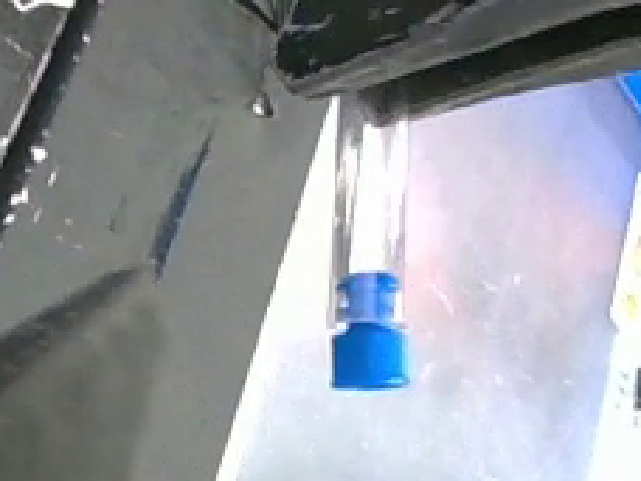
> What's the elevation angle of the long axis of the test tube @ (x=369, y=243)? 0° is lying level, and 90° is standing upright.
10°
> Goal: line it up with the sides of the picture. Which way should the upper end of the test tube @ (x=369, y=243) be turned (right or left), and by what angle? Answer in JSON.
{"turn": "left", "degrees": 1}
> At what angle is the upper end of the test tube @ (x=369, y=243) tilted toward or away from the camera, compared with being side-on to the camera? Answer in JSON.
{"direction": "away", "degrees": 18}
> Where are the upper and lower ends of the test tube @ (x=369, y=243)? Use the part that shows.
(x=372, y=100) and (x=367, y=389)
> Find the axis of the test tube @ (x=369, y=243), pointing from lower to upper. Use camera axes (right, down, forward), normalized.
[0.03, -0.95, 0.30]
